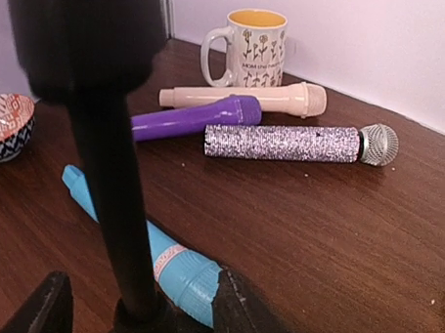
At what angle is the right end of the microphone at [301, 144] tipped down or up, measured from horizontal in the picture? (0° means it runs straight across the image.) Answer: Down by 1 deg
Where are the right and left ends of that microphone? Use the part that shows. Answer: [398, 144] and [205, 141]
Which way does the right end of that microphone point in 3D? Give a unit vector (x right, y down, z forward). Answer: (1.00, 0.05, -0.05)
